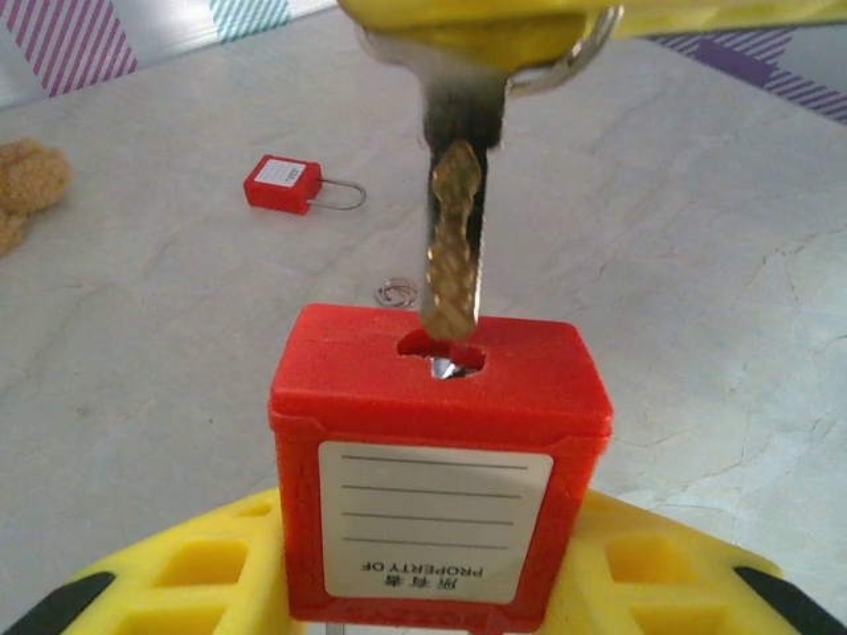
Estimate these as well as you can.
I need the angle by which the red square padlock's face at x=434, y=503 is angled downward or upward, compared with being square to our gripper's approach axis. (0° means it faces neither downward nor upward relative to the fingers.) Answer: 1 degree downward
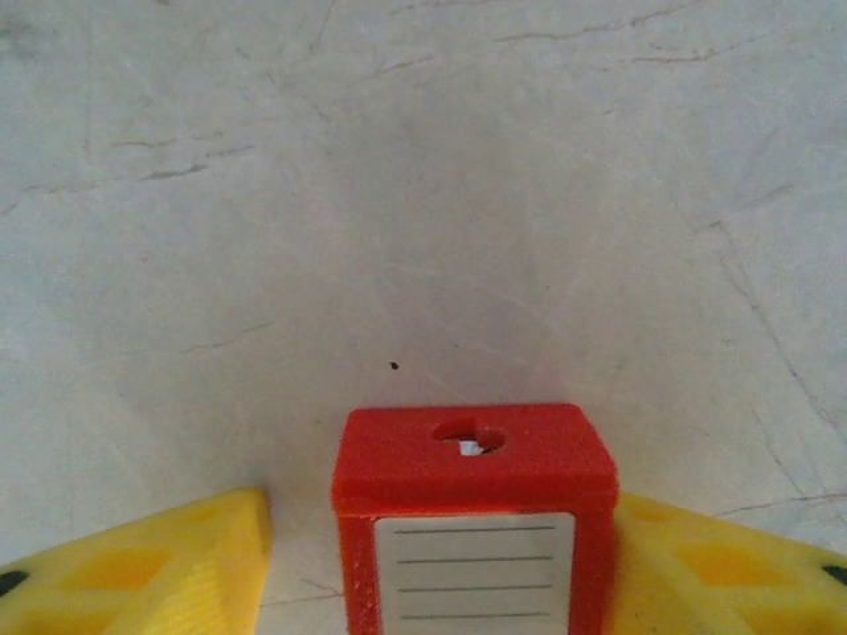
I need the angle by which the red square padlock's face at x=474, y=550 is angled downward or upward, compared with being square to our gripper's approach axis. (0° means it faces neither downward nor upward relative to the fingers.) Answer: 8 degrees upward
